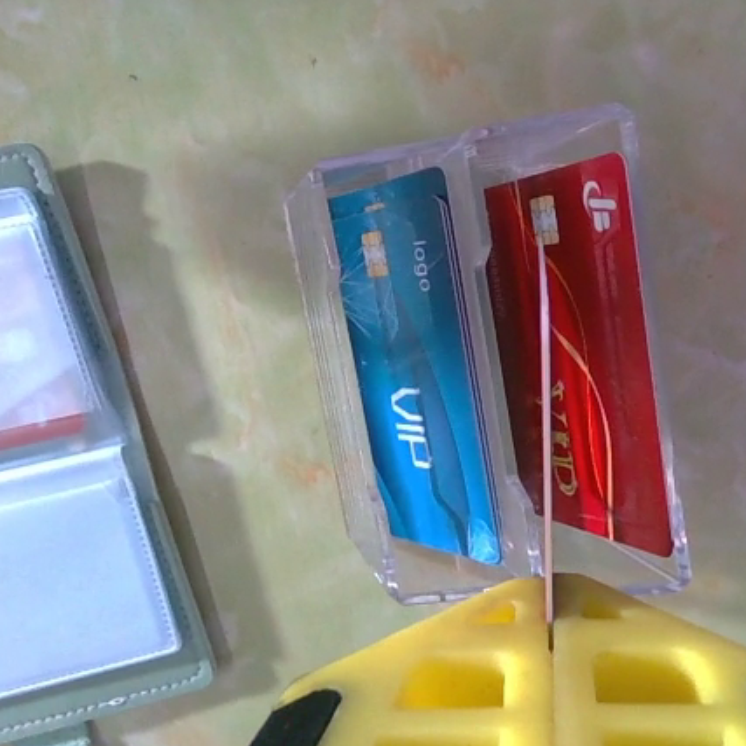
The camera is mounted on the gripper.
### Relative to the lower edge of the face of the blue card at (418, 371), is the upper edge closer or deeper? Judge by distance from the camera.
Closer.

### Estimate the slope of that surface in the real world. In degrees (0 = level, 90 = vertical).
45°.

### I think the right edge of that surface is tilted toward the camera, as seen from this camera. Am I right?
Yes.

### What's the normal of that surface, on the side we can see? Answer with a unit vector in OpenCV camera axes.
(-0.78, 0.22, -0.58)

